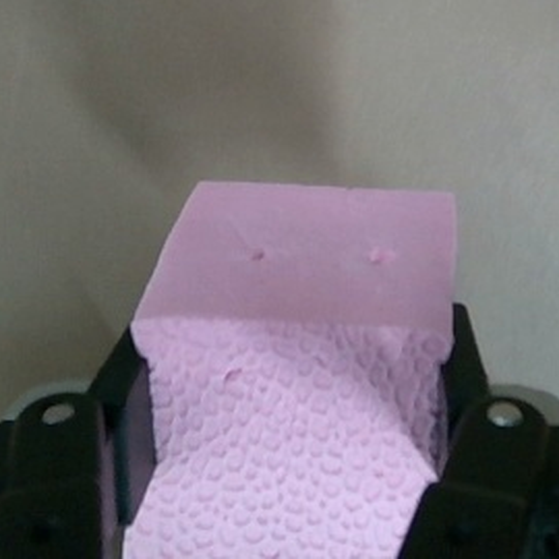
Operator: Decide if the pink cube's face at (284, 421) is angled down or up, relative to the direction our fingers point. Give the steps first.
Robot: Normal (right, down, forward): [-0.07, 0.52, -0.85]
Fingers: [0.09, -0.33, 0.94]
Result: down
